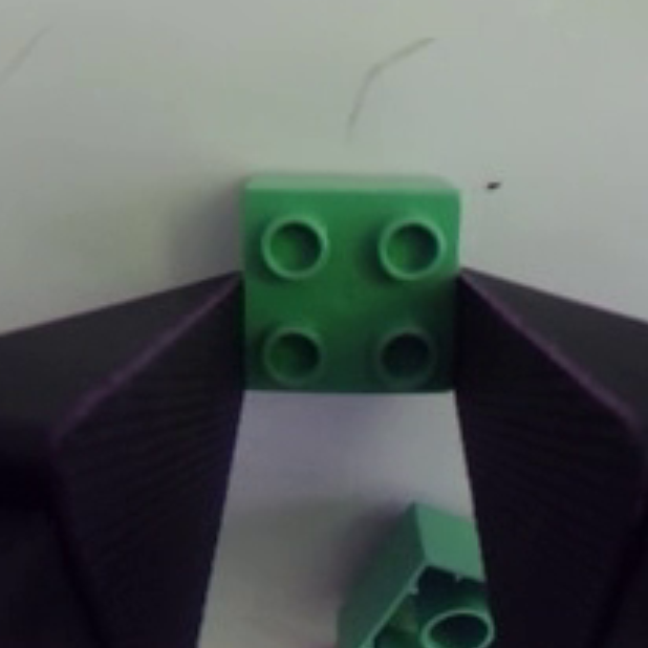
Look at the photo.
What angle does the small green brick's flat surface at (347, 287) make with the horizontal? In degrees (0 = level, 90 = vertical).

4°

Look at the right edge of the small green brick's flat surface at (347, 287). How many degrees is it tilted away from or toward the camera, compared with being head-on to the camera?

2° away

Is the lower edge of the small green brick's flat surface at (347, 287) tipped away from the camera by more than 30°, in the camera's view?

no

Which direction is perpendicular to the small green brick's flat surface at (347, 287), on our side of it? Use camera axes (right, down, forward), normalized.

x=-0.01, y=0.37, z=-0.93

